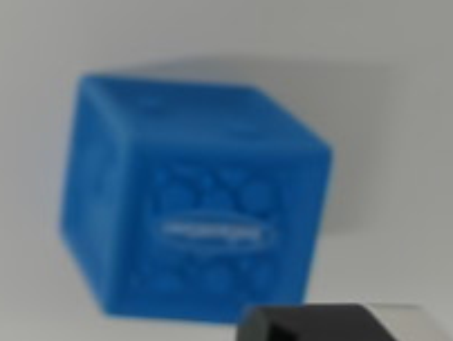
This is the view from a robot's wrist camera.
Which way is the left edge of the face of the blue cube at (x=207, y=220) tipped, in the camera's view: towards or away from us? towards
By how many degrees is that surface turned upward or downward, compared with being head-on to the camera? 25 degrees down
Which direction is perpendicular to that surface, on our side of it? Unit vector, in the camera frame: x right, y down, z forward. [0.32, 0.37, -0.87]
